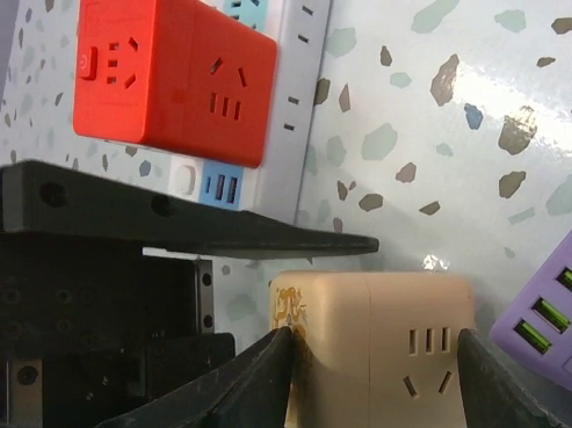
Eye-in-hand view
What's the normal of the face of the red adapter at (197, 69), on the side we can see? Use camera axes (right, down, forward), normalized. (0.68, 0.15, -0.72)
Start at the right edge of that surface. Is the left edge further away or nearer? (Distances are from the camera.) nearer
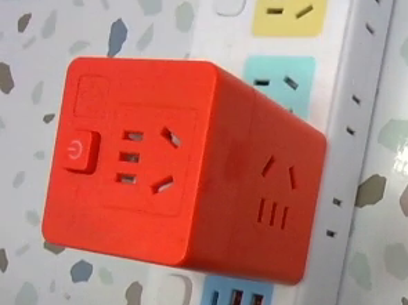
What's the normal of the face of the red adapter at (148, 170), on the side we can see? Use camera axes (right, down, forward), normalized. (-0.65, -0.27, -0.71)
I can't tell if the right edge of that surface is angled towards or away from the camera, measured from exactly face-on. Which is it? towards
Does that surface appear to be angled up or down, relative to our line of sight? up
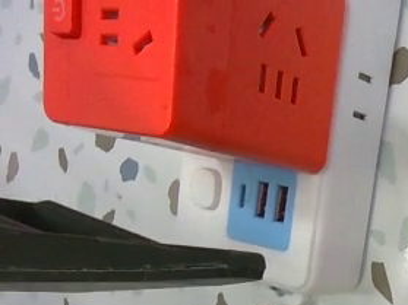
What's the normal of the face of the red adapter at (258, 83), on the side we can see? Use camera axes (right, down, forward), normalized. (0.60, 0.07, -0.79)
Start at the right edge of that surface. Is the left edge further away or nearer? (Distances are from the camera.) nearer
